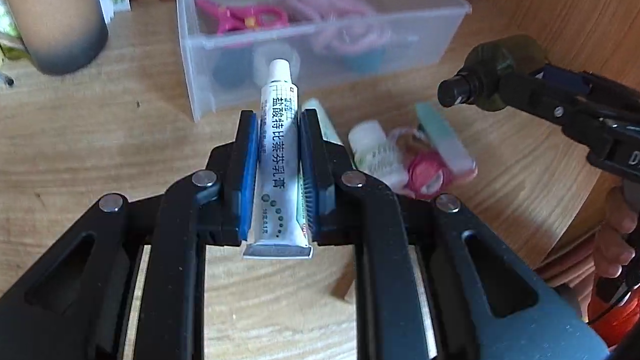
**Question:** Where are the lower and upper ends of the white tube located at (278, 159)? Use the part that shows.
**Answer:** (277, 258) and (280, 59)

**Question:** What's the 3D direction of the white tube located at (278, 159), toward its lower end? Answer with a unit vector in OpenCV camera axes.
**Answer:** [0.07, 0.92, -0.38]

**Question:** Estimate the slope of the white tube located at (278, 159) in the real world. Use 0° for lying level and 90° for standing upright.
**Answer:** 2 degrees

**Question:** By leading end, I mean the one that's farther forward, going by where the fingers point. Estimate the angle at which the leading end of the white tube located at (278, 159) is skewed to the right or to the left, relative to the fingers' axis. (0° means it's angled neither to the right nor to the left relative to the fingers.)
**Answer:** Right by 1 degree

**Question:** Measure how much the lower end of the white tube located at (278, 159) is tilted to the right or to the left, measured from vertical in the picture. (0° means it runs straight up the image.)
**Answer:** Left by 1 degree

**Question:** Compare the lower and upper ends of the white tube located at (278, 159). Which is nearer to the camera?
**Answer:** Lower

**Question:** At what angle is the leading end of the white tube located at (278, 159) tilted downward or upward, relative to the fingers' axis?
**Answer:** Up by 27 degrees

